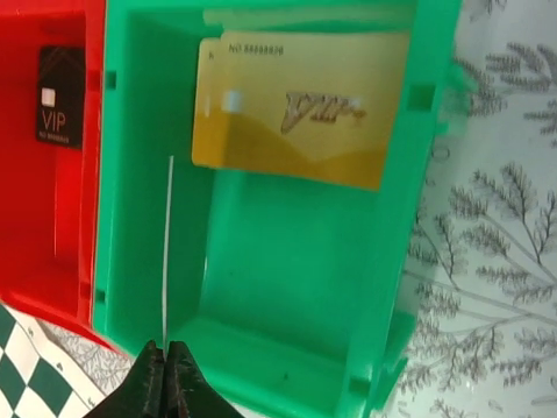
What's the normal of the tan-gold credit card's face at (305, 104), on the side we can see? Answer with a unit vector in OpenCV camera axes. (-0.41, 0.12, -0.90)
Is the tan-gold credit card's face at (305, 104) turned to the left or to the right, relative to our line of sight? left
